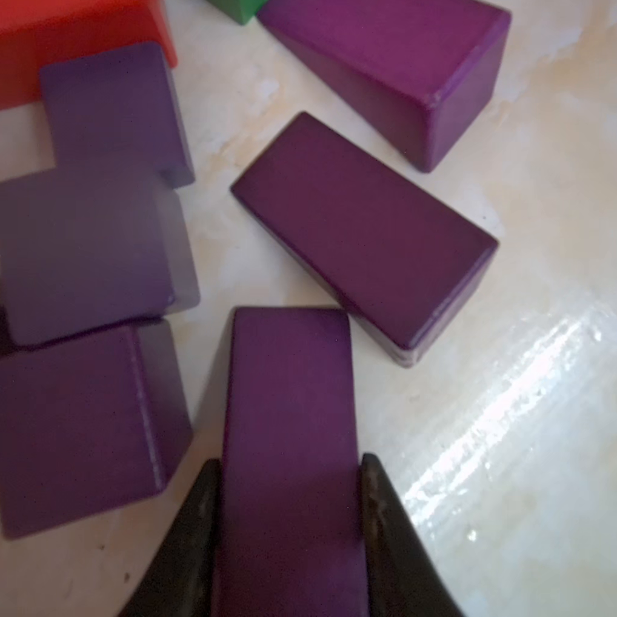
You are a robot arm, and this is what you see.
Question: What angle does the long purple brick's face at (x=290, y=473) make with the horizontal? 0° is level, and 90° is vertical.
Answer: 15 degrees.

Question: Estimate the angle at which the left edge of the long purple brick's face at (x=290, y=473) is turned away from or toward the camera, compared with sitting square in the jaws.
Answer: Away by 1 degree.

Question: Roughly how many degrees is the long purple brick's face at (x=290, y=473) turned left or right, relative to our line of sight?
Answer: 0 degrees.

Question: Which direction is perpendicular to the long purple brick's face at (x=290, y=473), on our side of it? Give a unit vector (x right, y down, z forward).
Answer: x=0.05, y=-0.26, z=-0.97

